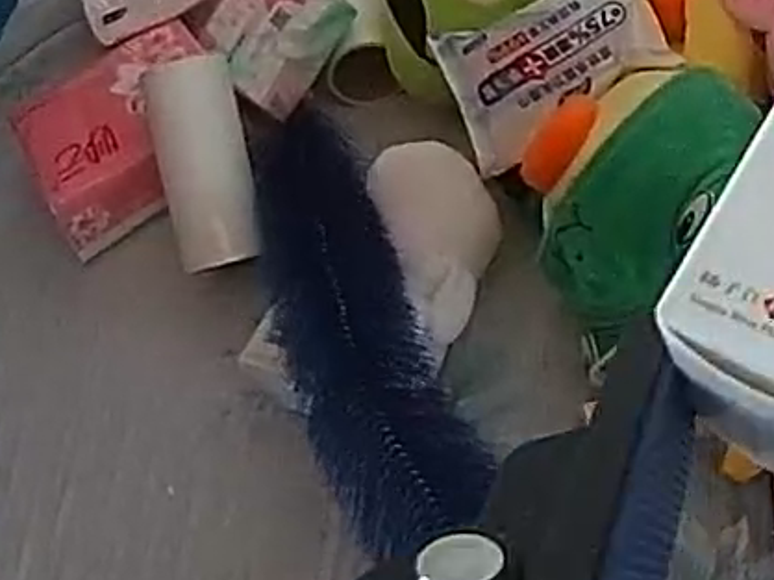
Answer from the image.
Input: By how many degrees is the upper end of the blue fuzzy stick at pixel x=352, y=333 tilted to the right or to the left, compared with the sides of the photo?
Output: 18° to the left.
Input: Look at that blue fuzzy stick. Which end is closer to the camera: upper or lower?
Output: The lower end.
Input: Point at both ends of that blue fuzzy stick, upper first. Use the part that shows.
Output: x=287, y=114 and x=431, y=548
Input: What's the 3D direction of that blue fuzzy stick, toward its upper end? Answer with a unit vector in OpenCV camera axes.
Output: [-0.23, -0.61, 0.76]
